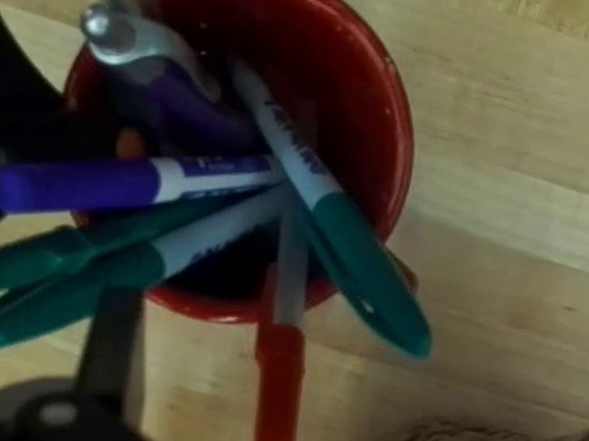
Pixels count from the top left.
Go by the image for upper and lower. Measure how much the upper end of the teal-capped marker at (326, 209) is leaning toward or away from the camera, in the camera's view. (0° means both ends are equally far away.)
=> 48° away from the camera
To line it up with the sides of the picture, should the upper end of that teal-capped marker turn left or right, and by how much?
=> turn it 31° right
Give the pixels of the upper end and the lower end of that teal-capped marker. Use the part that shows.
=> (237, 59) and (417, 362)
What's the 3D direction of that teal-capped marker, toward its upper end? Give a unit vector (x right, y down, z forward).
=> x=-0.33, y=-0.61, z=0.72
